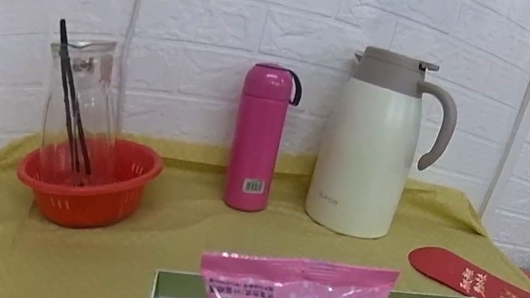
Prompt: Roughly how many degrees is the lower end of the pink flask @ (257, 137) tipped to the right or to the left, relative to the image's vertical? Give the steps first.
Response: Ends: lower (239, 209); upper (278, 65)
Result: To the left by 15°

